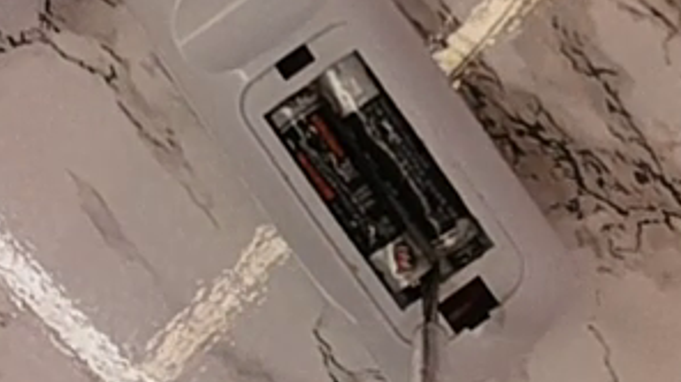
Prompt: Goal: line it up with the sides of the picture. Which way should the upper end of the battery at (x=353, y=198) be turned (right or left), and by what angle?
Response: turn it 35° right

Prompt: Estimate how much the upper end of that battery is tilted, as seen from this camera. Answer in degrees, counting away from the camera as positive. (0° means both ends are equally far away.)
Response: -3

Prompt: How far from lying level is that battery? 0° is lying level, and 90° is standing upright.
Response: 0°

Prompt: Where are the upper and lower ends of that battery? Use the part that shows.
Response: (x=285, y=101) and (x=421, y=294)

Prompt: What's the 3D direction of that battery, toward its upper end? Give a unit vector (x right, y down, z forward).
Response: (-0.58, -0.82, -0.04)

